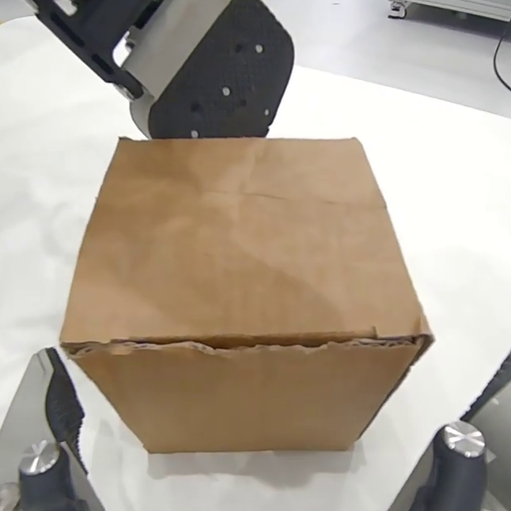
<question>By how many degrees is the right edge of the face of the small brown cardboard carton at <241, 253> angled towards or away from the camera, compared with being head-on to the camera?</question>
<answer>Towards by 4 degrees</answer>
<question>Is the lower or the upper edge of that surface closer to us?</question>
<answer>Lower</answer>
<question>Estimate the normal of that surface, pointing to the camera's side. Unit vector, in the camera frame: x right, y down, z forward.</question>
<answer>[-0.02, -0.68, -0.73]</answer>
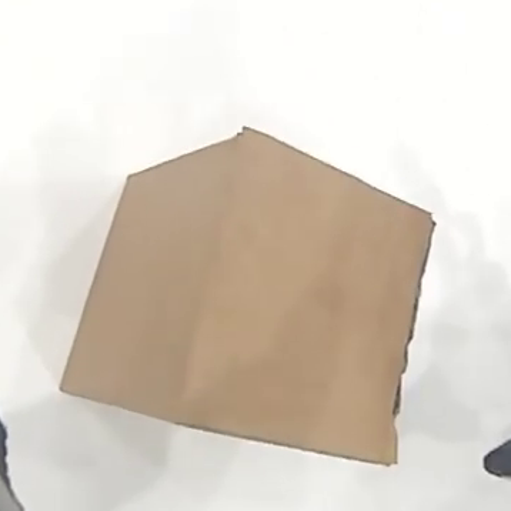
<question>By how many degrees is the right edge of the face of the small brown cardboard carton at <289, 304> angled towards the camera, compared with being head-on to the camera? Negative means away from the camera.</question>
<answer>-35</answer>
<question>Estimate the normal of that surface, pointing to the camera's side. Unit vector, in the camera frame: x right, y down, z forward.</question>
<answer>[0.53, -0.04, -0.85]</answer>
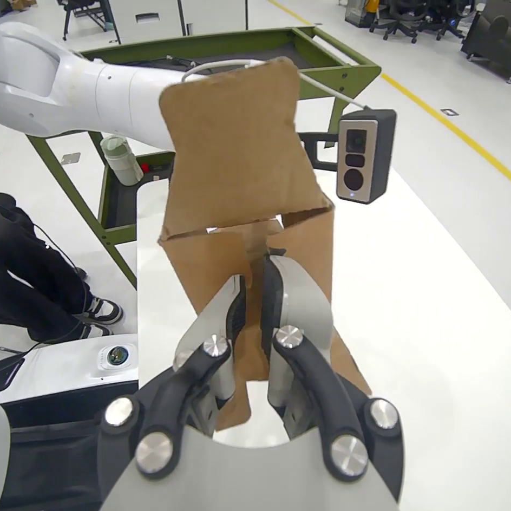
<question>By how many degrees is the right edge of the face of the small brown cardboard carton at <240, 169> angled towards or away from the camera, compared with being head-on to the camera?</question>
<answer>Away by 6 degrees</answer>
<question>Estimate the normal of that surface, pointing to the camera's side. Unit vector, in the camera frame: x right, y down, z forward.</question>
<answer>[0.16, 0.49, -0.86]</answer>
